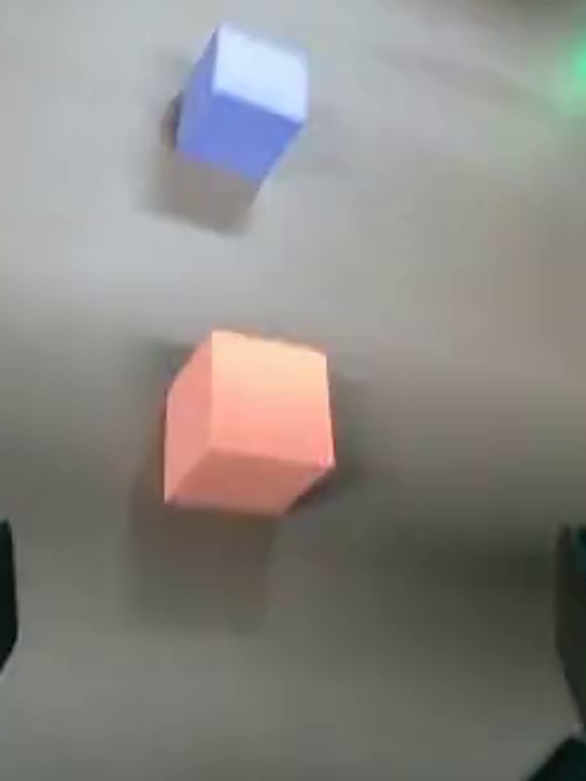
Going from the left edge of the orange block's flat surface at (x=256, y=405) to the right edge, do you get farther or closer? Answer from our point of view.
Farther
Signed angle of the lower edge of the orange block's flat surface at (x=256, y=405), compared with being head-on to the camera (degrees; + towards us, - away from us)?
27
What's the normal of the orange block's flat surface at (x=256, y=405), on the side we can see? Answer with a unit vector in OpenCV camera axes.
(0.43, -0.43, -0.79)
